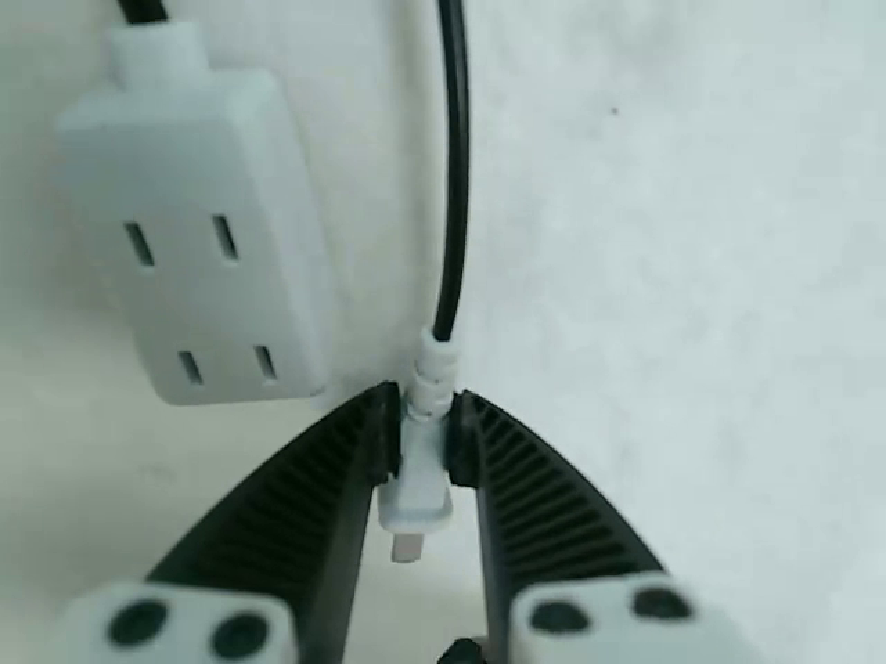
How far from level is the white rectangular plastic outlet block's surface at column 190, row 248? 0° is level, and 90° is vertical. 1 degree
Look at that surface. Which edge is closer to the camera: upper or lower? the upper edge
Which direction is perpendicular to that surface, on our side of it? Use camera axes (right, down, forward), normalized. (0.01, 0.58, -0.81)
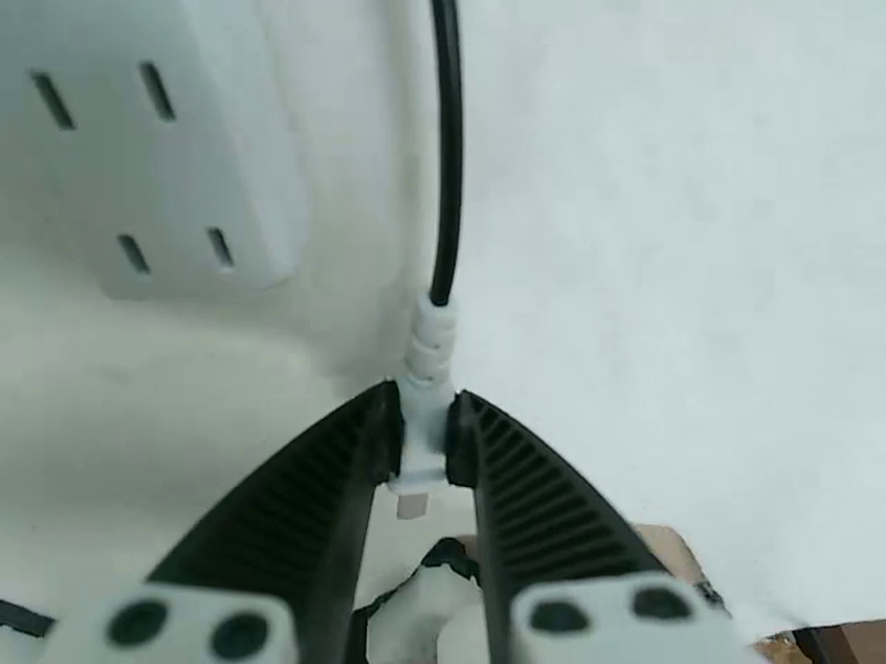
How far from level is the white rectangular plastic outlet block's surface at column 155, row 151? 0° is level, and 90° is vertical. 2 degrees
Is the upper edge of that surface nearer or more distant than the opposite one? nearer
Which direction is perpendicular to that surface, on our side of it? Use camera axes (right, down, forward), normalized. (0.01, 0.69, -0.72)
